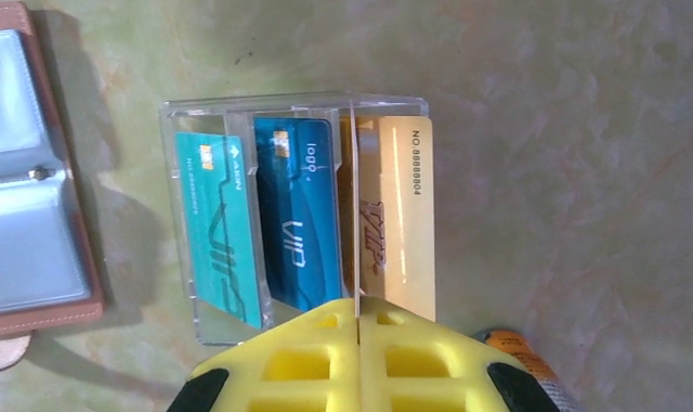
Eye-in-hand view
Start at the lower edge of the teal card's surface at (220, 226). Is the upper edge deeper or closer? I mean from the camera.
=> closer
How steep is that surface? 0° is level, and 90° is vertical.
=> 42 degrees
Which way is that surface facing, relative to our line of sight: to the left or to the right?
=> left
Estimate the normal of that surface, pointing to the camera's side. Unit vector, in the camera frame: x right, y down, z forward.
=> x=-0.61, y=0.29, z=-0.74
